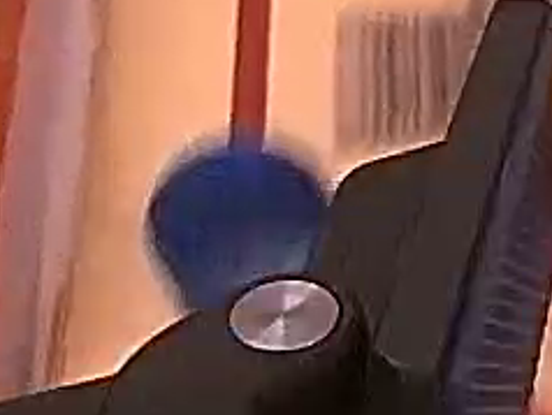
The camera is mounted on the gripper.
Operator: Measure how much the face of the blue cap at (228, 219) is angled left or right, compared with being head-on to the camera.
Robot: left by 15 degrees
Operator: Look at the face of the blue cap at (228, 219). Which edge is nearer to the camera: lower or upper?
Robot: the lower edge
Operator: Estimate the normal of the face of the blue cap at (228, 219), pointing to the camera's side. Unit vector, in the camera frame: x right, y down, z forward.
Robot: [-0.21, -0.44, -0.87]
